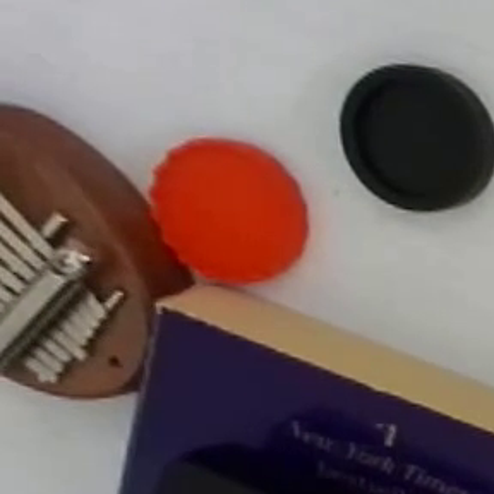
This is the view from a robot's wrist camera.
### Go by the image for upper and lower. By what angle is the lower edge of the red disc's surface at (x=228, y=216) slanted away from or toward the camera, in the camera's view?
Away from the camera by 4 degrees.

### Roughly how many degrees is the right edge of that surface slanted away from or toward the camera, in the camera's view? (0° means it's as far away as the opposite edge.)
Toward the camera by 25 degrees.

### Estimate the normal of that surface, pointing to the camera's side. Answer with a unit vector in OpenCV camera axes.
x=-0.41, y=0.08, z=-0.91

